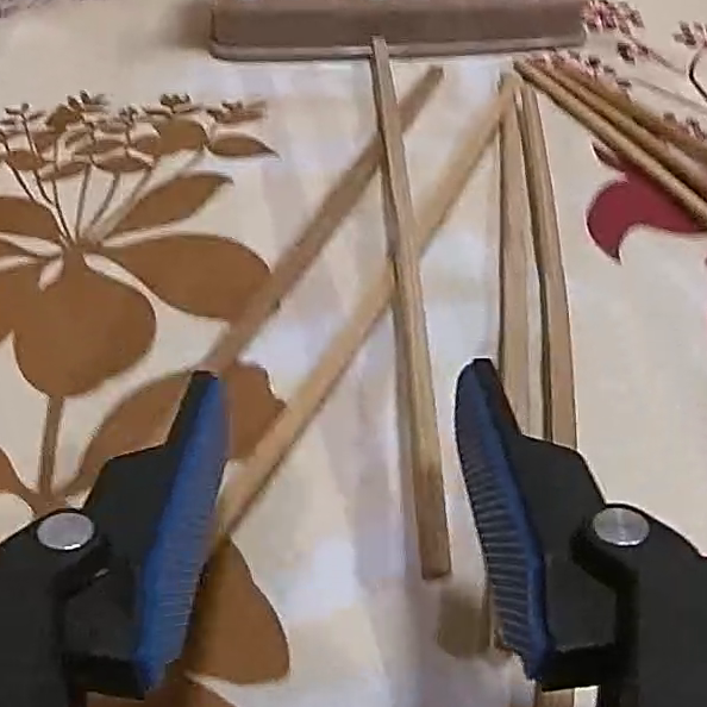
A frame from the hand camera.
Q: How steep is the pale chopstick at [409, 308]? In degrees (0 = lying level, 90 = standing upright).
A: 4°
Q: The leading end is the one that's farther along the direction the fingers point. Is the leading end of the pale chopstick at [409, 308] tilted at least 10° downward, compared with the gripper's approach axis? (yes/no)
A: No
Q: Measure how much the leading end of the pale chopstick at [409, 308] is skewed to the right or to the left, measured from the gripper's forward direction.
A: 0°
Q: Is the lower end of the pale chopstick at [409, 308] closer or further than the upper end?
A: Closer
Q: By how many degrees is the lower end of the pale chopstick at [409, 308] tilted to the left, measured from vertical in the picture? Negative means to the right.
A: -6
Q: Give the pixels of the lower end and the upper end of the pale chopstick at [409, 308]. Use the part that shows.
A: [435, 578] and [378, 38]
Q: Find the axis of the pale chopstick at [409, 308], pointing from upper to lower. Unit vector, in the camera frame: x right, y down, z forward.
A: x=0.03, y=0.80, z=-0.60
